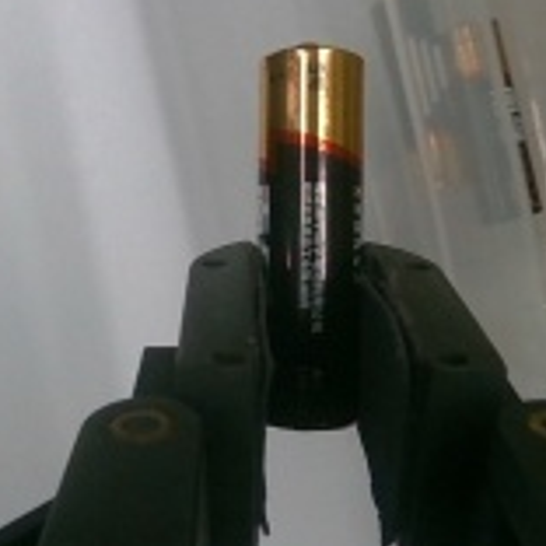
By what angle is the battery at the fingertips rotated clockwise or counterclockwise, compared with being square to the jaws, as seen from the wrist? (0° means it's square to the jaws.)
Counterclockwise by 1°.
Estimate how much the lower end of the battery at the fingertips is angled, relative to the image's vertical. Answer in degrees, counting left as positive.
0
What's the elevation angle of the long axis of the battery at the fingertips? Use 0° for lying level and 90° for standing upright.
4°.
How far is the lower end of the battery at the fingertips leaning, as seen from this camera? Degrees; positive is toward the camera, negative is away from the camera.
-4
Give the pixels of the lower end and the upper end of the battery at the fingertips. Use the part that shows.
(313, 429) and (315, 43)
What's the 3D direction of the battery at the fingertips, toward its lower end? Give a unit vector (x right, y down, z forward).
[0.00, 0.99, 0.11]
